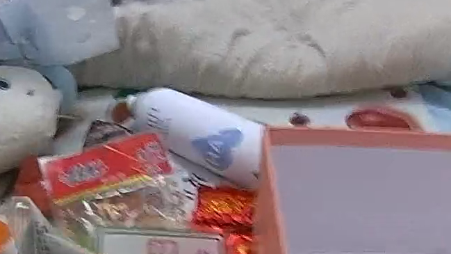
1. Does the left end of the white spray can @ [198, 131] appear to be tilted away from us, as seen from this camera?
Yes.
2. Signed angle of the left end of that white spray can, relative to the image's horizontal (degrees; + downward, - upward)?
-28
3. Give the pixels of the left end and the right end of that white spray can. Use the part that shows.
[129, 94] and [266, 169]
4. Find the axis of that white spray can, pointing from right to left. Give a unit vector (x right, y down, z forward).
(-0.77, -0.39, 0.50)
